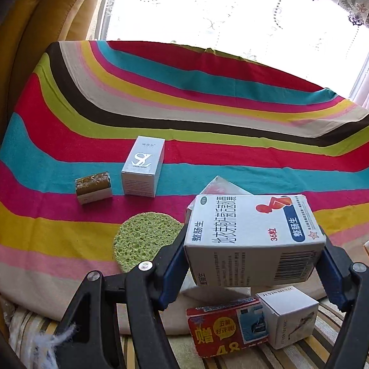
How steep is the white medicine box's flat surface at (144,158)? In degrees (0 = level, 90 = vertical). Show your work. Normal (right, down, forward): [0.09, -0.73, -0.68]
Up: [0.10, -0.72, -0.69]
Result: 0°
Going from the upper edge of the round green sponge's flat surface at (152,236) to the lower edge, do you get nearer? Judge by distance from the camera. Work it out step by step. Normal (right, down, forward): [0.09, -0.72, -0.69]
Result: yes
